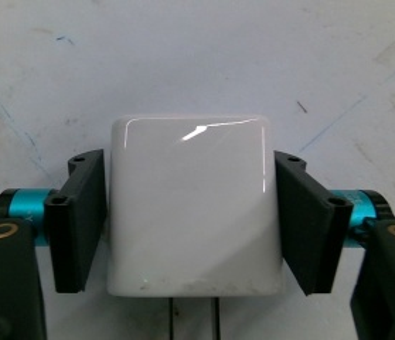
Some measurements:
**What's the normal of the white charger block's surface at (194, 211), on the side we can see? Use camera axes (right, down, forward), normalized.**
(0.13, -0.14, -0.98)

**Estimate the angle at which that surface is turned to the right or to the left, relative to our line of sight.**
7 degrees to the right

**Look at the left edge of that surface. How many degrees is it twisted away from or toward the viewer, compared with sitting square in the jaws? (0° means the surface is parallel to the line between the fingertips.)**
0 degrees

